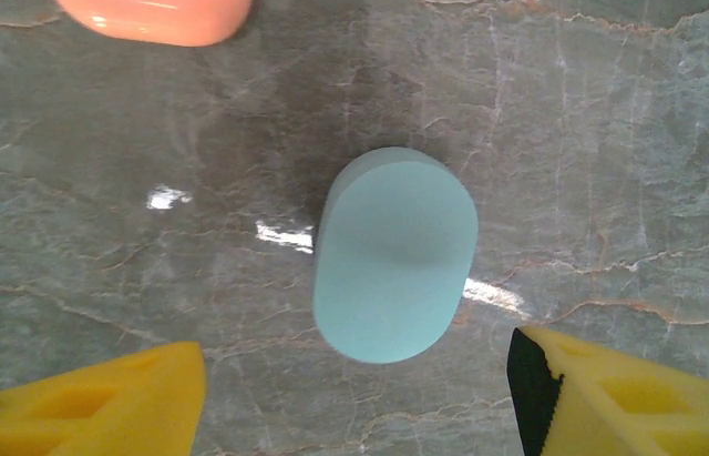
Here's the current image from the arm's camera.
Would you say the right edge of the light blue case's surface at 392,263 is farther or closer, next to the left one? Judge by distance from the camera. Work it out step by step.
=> Normal (right, down, forward): (0.08, 0.36, -0.93)
Result: Farther.
